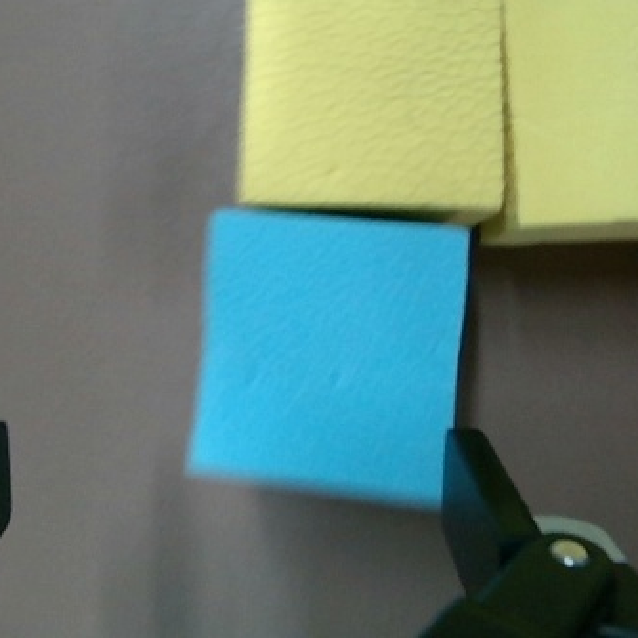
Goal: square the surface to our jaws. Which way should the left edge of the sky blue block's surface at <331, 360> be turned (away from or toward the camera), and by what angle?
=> Turn it toward the camera by 8°.
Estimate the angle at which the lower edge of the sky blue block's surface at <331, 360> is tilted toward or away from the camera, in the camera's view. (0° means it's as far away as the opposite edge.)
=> Away by 5°.
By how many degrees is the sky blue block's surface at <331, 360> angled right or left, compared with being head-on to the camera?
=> Left by 4°.
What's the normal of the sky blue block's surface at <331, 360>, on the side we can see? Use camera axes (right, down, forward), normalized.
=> (-0.08, 0.03, -1.00)
